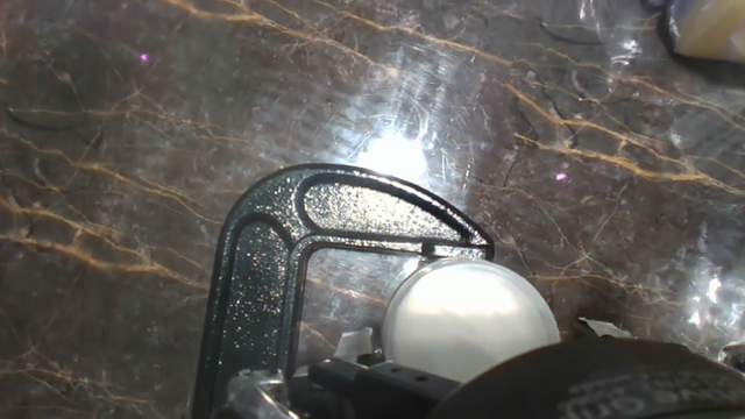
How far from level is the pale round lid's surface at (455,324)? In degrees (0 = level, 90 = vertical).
3°

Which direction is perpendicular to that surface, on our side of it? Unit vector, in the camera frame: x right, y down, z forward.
[-0.02, -0.13, -0.99]

